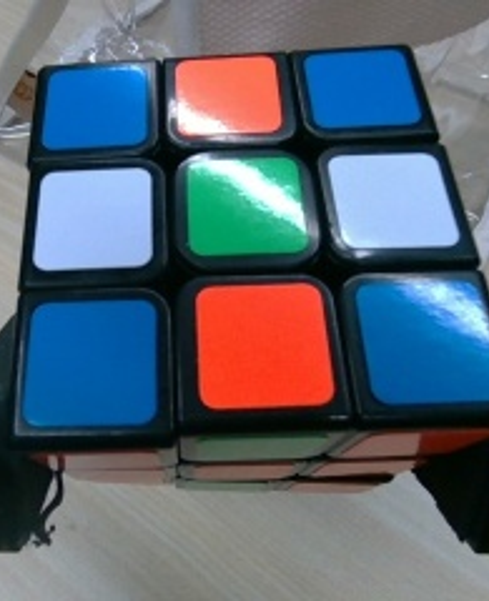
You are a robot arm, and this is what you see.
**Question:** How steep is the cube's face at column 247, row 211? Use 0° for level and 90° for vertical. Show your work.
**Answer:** Normal (right, down, forward): x=0.08, y=-0.41, z=-0.91
Up: x=0.09, y=-0.52, z=-0.85
Result: 8 deg

